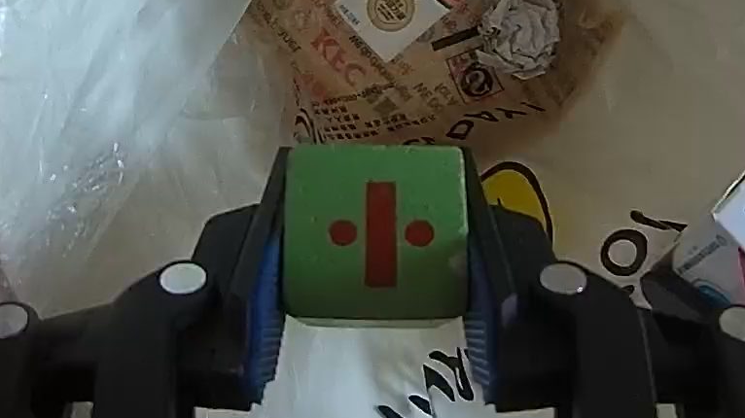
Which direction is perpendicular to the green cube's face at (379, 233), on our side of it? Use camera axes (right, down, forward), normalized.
(-0.03, -0.21, -0.98)
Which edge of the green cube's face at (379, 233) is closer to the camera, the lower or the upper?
lower
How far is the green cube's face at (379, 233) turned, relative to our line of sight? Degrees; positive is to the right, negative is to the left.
-1
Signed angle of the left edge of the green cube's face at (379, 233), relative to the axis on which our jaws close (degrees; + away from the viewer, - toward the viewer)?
2
